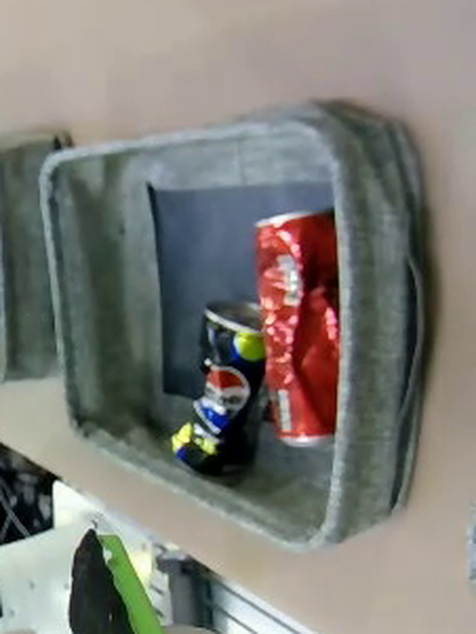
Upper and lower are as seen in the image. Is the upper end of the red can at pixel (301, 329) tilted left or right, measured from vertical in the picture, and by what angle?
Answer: left by 3 degrees
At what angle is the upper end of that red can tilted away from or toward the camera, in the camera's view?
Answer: toward the camera by 2 degrees
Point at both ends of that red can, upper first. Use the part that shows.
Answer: (292, 214) and (302, 445)
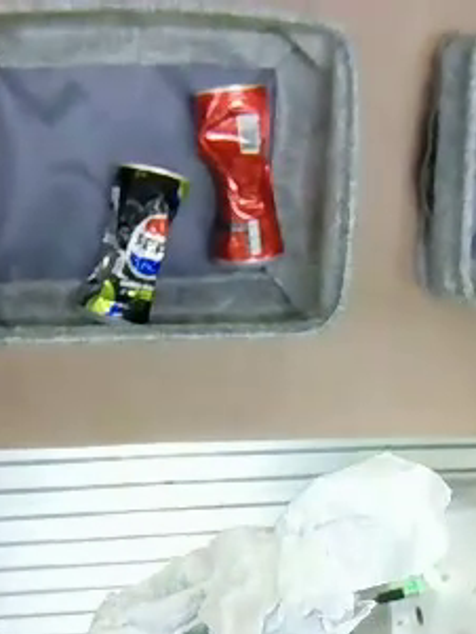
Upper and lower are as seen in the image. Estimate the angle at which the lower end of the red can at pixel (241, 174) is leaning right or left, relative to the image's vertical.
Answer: right by 7 degrees
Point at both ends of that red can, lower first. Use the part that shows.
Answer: (251, 263) and (230, 86)
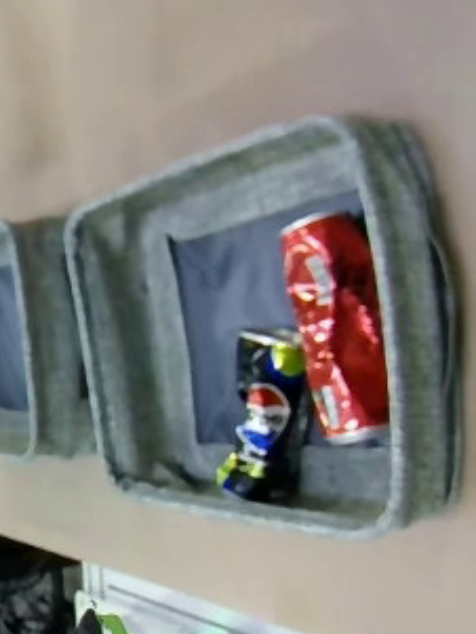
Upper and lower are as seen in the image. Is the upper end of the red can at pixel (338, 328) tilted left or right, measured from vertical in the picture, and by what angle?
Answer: left by 10 degrees
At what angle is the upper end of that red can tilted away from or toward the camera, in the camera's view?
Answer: away from the camera by 9 degrees
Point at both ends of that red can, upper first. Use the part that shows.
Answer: (315, 215) and (354, 443)
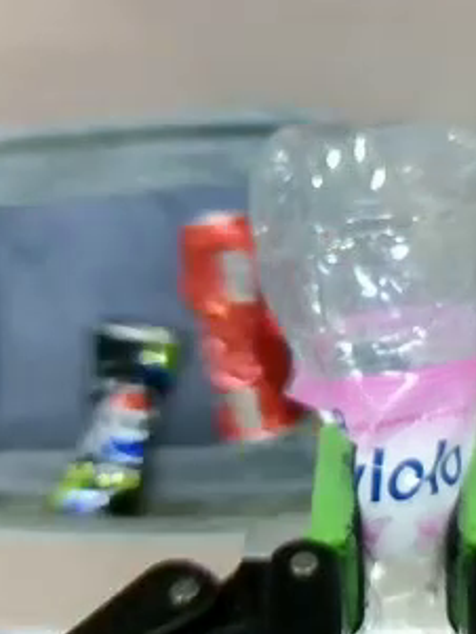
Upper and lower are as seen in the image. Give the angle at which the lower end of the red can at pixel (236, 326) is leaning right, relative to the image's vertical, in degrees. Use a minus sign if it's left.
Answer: 15
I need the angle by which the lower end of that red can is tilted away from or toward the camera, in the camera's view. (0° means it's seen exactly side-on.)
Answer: toward the camera by 1 degree
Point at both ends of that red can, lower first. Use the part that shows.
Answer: (268, 438) and (206, 214)
